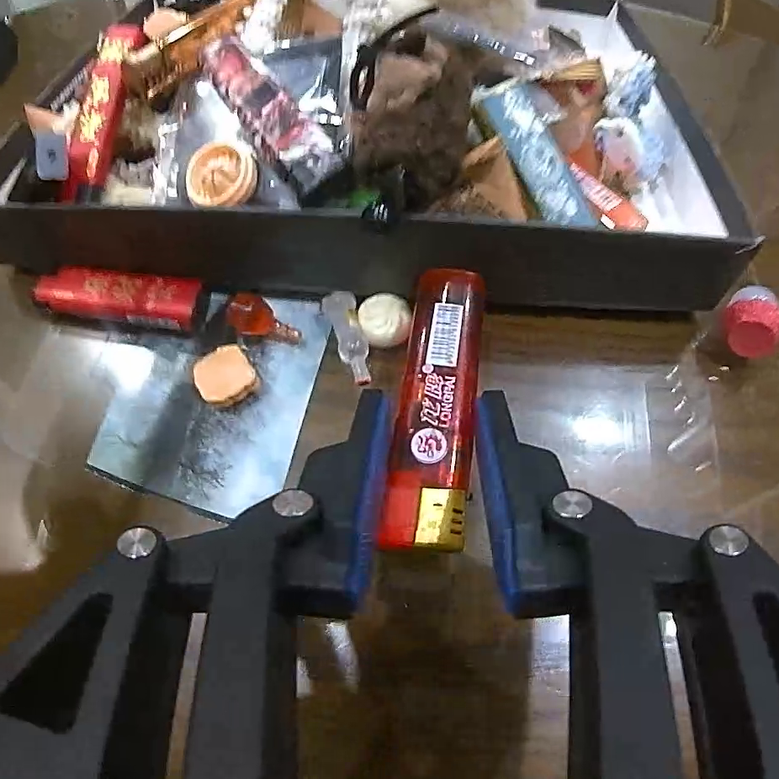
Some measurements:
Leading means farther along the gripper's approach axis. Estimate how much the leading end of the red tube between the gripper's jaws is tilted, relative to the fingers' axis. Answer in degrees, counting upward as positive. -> 27
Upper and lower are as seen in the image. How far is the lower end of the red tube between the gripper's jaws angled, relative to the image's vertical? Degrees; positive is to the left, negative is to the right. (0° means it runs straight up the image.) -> 7
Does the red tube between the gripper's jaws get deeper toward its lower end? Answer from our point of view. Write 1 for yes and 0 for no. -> 0
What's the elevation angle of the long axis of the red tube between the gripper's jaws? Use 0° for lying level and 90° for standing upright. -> 9°.
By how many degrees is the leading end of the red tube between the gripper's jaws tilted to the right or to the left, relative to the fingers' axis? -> 7° right.
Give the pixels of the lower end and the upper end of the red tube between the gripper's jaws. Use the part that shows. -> x=417, y=552 and x=452, y=269
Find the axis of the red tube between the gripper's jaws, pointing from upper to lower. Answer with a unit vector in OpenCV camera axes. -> x=-0.16, y=0.82, z=-0.55
